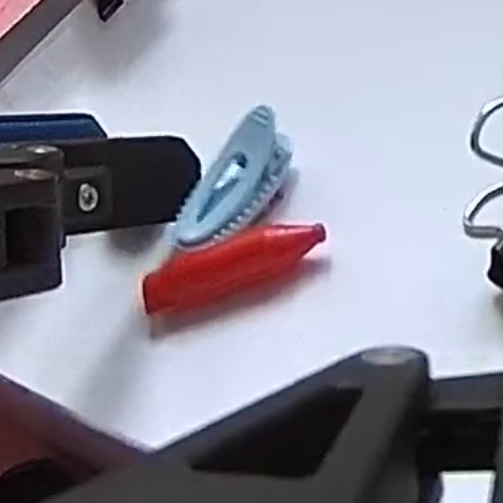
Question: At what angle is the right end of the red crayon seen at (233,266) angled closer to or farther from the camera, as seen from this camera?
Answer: closer by 15 deg

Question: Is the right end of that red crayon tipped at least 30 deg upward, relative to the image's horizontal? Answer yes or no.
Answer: no

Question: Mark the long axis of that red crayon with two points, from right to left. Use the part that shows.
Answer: (326,234) and (140,297)

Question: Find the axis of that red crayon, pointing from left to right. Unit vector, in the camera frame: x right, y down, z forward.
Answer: [0.92, -0.31, -0.23]

